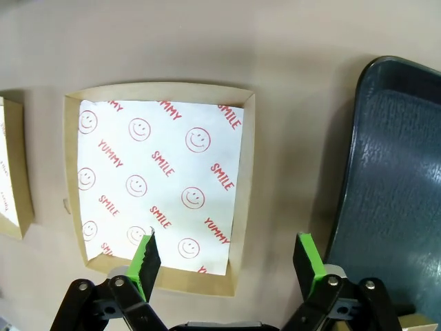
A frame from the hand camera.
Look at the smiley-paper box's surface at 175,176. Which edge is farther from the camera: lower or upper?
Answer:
the lower edge
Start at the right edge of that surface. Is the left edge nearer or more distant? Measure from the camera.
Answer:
more distant
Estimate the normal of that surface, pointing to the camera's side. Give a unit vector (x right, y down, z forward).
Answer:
[-0.11, 0.25, -0.96]
